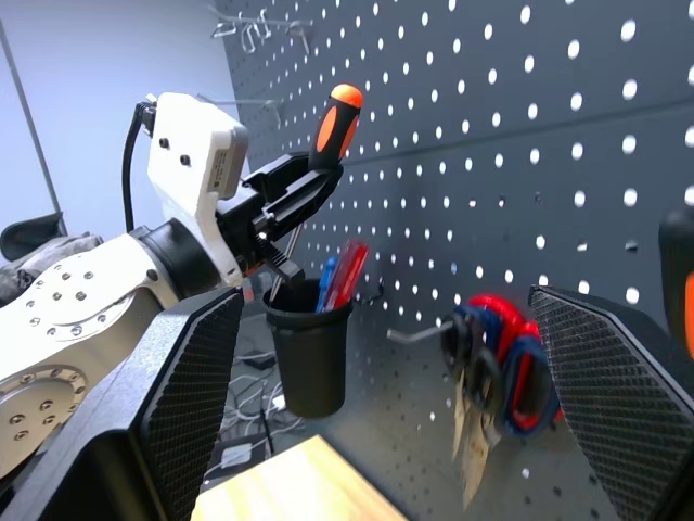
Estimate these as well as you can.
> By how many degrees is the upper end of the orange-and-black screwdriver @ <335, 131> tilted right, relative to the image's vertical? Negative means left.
20
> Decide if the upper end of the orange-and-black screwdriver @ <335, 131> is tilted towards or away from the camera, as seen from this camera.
towards
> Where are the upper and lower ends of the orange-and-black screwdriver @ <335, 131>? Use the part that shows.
<351, 85> and <320, 174>
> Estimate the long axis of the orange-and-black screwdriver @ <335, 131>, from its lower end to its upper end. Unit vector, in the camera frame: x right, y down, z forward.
[0.35, -0.78, -0.52]
